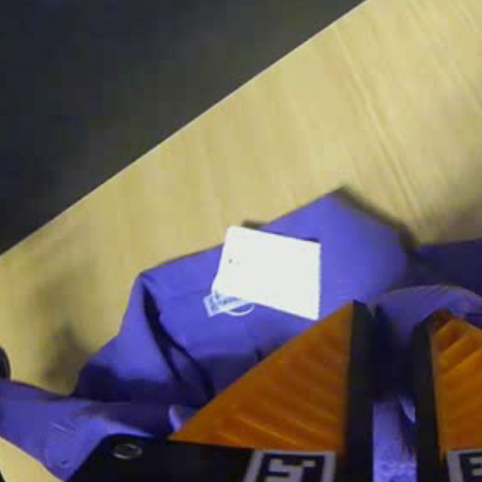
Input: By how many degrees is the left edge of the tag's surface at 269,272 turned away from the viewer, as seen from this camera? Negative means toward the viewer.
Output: 41
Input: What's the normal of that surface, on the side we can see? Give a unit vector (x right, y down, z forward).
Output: x=-0.70, y=-0.08, z=-0.71
